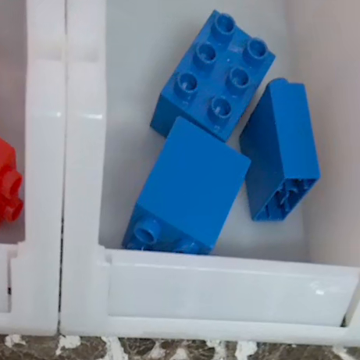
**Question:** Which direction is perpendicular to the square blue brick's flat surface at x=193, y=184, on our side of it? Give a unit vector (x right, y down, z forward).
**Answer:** [0.25, -0.52, -0.82]

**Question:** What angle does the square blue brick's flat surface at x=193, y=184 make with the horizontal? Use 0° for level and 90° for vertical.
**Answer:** 0°

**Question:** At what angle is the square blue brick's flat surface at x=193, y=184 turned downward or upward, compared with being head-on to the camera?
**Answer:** up by 32°

